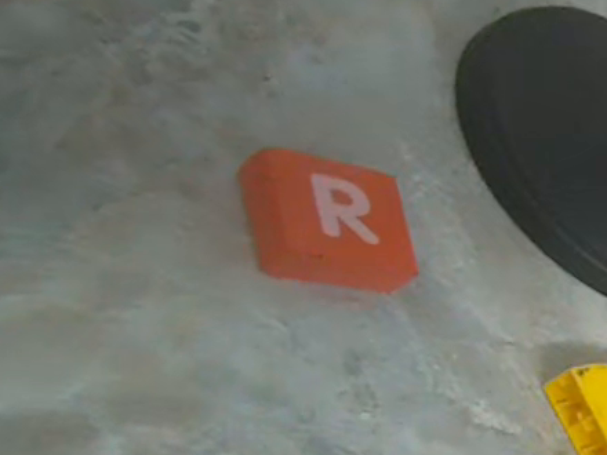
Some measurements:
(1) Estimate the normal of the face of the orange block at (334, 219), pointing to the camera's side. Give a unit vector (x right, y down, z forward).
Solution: (0.45, -0.40, -0.80)
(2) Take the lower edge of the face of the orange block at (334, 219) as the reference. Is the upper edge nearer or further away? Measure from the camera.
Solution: Further away.
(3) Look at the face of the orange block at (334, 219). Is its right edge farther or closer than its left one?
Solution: Farther.
